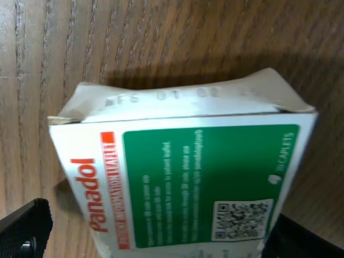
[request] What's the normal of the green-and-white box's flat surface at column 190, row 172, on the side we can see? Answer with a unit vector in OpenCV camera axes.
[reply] [0.06, 0.51, -0.86]
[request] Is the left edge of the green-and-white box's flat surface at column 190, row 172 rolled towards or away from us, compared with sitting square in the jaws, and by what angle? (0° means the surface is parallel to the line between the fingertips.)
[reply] Away by 3 deg
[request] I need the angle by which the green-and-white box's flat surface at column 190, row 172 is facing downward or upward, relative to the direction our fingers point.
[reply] Down by 4 deg
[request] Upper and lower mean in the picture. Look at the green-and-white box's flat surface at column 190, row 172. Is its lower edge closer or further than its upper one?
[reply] Further
